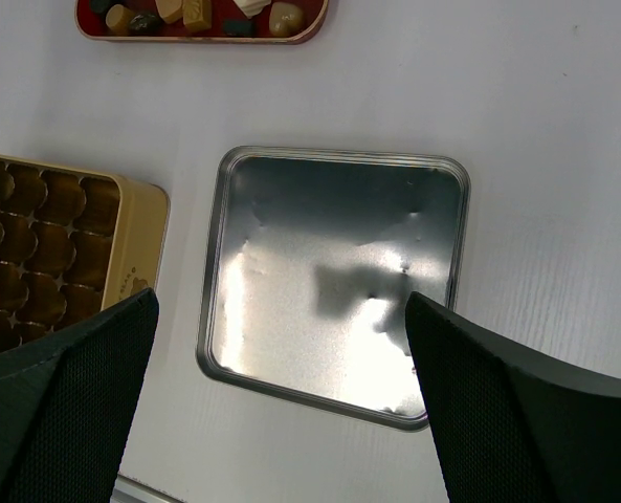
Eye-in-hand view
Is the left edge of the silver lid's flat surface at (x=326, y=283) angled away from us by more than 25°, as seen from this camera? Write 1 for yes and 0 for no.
0
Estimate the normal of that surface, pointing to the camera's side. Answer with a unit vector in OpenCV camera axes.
x=-0.28, y=-0.02, z=-0.96
